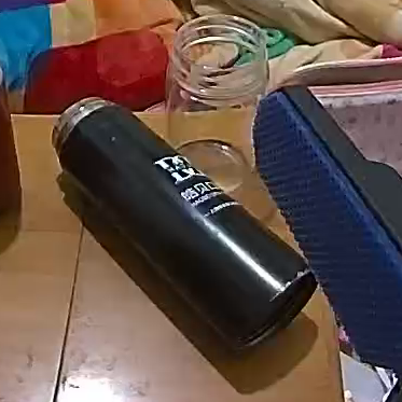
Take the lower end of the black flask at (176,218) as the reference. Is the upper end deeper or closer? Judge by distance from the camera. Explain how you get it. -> Ends: upper (67,107); lower (284,325)
Axis, lower to upper (right, down, forward): (-0.64, -0.61, 0.47)
Result: deeper
